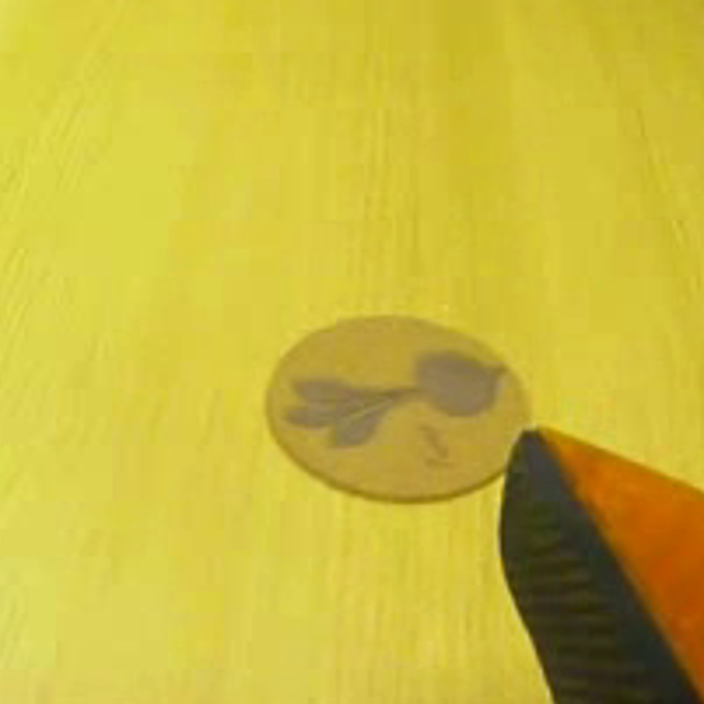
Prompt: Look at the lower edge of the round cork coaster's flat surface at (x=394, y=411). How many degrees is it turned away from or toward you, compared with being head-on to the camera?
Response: 38 deg toward me

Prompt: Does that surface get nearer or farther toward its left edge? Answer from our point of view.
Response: nearer

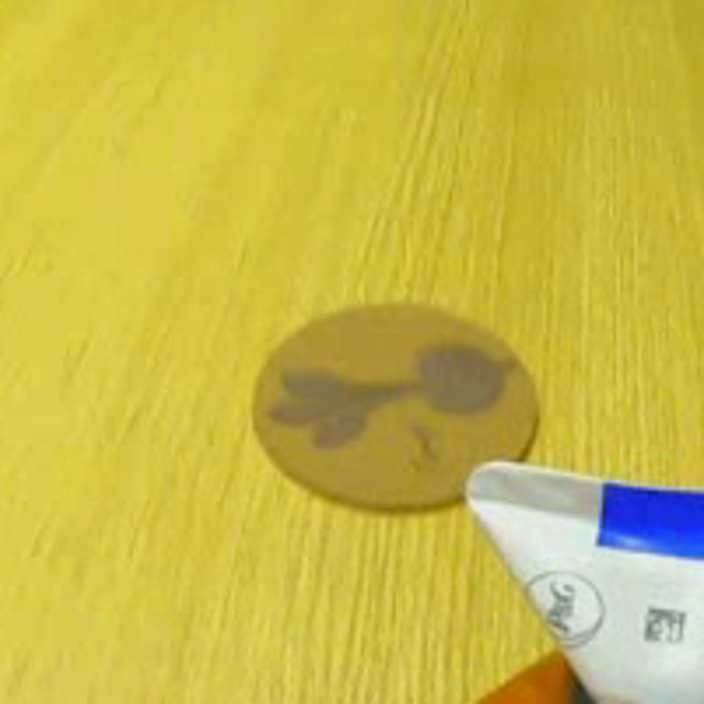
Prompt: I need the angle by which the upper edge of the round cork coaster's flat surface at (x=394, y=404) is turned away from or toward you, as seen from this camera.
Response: 38 deg away from me

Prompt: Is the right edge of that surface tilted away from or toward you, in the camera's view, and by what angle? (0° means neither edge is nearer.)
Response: 0 deg

